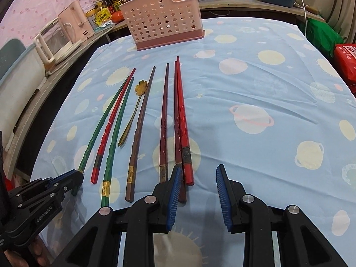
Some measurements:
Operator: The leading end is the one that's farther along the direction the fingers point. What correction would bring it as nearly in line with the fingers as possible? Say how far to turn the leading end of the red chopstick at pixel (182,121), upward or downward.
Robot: turn it down by 41 deg
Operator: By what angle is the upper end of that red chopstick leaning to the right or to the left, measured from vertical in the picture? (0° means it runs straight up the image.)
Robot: left by 5 deg
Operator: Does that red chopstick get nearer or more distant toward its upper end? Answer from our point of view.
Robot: more distant
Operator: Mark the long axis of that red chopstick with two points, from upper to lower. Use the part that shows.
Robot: (177,56) and (189,186)
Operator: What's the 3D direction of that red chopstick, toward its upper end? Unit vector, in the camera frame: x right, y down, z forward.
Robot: [-0.06, -0.82, 0.57]
